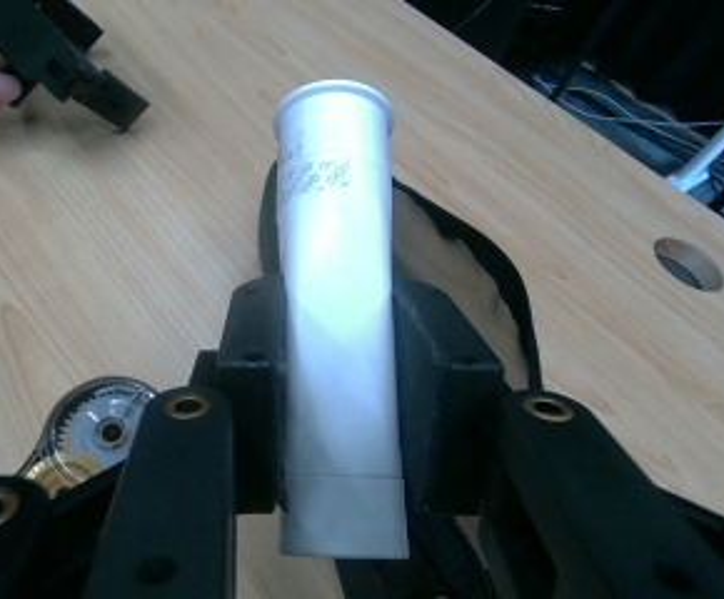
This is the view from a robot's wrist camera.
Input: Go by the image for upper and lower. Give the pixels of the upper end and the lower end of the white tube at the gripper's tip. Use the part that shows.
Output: <335, 80> and <346, 558>
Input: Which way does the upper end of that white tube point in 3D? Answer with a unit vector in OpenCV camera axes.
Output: (-0.03, -0.95, 0.31)
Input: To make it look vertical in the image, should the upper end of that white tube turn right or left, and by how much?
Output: turn it 1° right
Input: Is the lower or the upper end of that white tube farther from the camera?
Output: upper
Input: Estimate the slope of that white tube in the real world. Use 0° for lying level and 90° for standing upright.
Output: 20°
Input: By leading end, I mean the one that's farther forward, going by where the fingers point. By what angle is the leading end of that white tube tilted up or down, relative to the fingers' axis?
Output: 54° up
